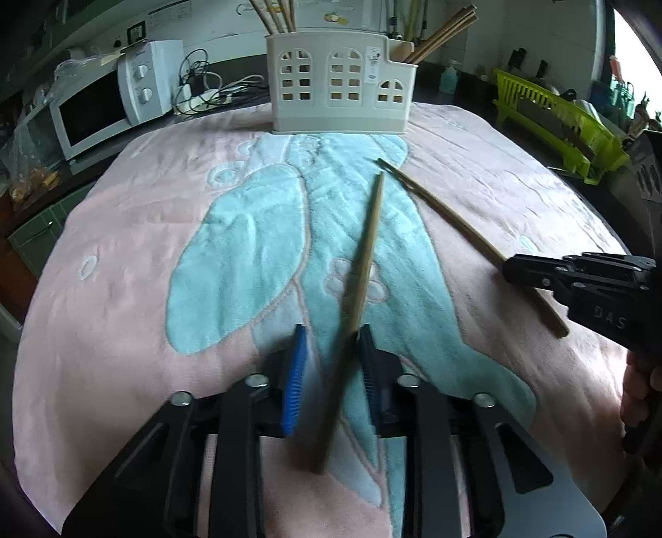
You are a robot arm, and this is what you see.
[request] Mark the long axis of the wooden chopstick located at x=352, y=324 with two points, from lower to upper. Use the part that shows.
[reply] x=315, y=473 and x=381, y=172
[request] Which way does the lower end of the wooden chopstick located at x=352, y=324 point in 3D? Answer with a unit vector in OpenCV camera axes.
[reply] [-0.23, 0.76, -0.60]
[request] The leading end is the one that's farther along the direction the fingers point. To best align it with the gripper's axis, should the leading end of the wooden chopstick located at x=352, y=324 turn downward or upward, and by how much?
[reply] Turn it down by 36 deg.
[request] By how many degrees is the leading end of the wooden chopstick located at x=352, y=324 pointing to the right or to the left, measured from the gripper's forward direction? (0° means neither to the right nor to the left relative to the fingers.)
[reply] Right by 16 deg.
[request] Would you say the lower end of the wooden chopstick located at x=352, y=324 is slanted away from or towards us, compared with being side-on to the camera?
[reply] Towards.
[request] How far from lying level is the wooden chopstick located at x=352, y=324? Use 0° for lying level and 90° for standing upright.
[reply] 1 deg.
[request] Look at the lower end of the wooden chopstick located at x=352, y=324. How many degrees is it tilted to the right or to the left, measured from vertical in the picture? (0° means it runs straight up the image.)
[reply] Left by 12 deg.
